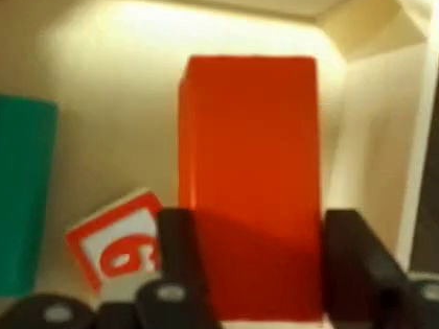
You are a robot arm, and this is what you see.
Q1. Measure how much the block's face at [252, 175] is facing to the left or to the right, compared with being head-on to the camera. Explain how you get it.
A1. Normal (right, down, forward): (0.11, -0.07, -0.99)
Result: 9° right

